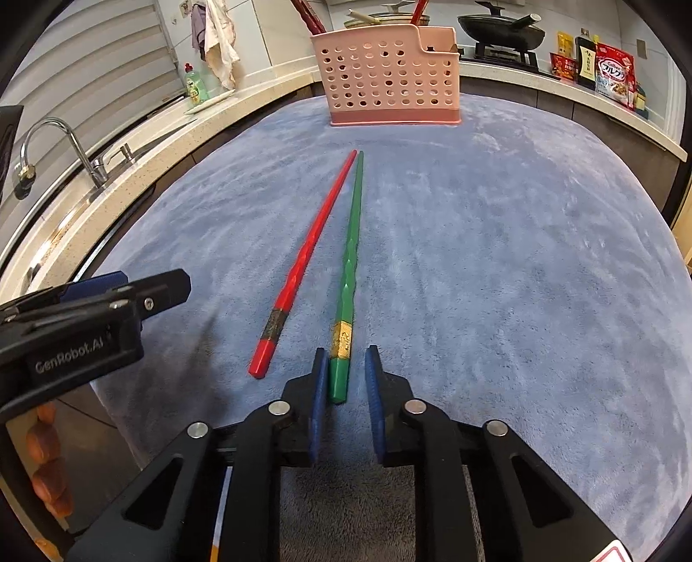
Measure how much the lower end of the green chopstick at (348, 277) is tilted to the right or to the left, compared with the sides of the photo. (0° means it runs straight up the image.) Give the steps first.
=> Ends: lower (335, 404); upper (361, 151)
Result: 6° left.
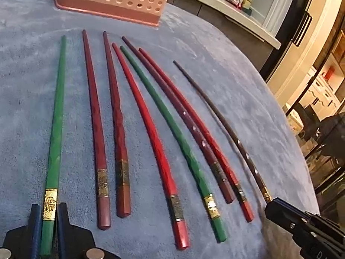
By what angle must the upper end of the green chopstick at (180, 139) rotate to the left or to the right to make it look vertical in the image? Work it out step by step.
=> Ends: upper (120, 46); lower (223, 241)
Result: Turn it 28° right.
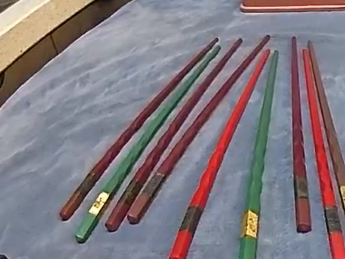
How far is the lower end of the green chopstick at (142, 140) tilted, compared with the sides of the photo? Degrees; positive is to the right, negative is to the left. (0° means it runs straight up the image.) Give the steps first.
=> Ends: lower (76, 240); upper (218, 46)
Result: -36
